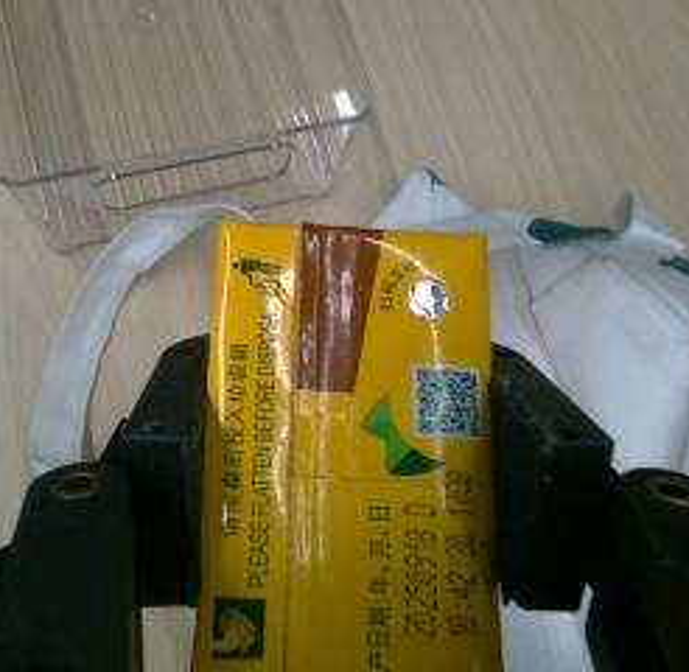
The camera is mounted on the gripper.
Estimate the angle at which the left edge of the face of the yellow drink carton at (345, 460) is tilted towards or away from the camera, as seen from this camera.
7 degrees towards
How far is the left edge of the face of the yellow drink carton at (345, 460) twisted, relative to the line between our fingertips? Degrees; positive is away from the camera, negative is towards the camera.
0
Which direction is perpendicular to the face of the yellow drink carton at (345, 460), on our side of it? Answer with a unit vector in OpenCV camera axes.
[0.11, -0.25, -0.96]
